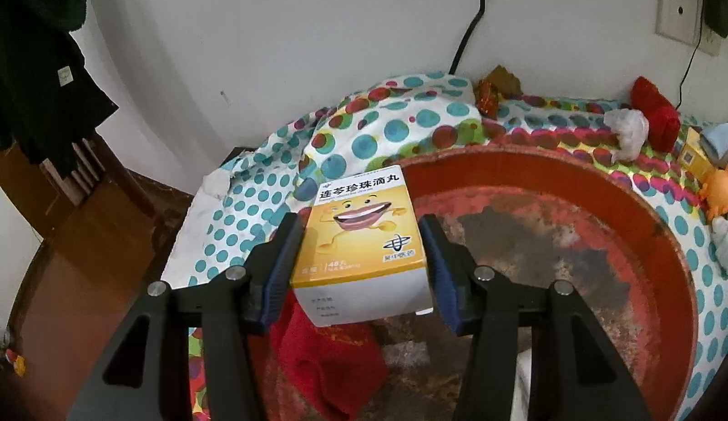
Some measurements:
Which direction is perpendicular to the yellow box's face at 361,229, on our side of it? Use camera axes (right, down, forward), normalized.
(-0.22, -0.75, -0.62)
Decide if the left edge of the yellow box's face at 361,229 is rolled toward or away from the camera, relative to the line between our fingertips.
Away from the camera
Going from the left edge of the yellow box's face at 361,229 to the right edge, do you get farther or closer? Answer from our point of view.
Closer
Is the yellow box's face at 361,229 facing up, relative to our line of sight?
Yes
